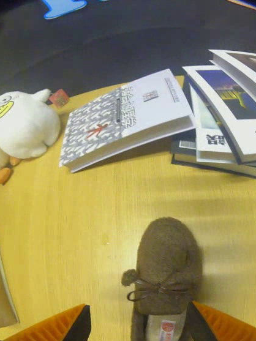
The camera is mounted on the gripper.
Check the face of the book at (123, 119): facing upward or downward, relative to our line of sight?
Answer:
Up.
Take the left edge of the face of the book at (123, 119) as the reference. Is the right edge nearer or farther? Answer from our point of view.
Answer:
Nearer.
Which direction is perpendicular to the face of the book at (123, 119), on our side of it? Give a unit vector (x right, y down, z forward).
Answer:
(-0.54, -0.44, -0.72)
